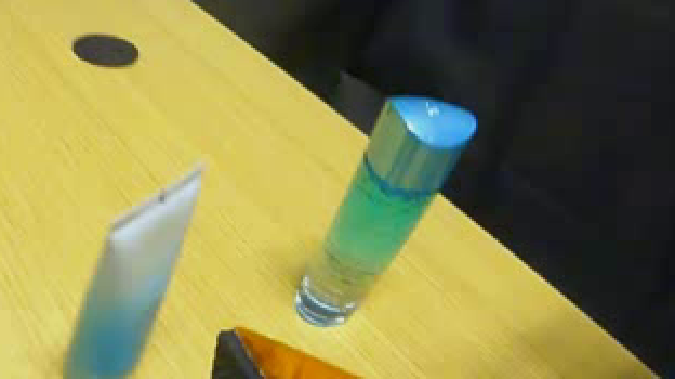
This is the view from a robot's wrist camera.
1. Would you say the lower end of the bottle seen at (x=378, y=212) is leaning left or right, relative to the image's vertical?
Left.
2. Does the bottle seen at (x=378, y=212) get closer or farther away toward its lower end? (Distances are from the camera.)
Farther away.
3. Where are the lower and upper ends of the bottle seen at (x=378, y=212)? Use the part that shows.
(x=311, y=322) and (x=437, y=98)
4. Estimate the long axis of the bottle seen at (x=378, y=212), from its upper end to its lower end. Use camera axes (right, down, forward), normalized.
[-0.33, 0.76, 0.57]
